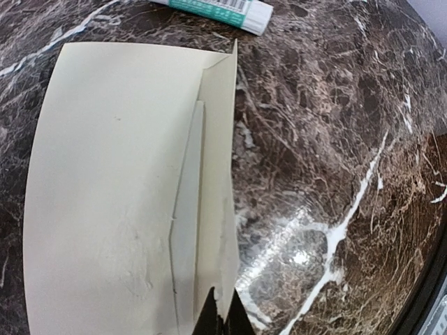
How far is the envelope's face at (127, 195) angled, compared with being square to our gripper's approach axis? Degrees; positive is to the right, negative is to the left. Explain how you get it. Normal (right, down, forward): [0.22, -0.19, -0.96]
Fingers: [-0.02, -0.40, 0.92]
Result: 15
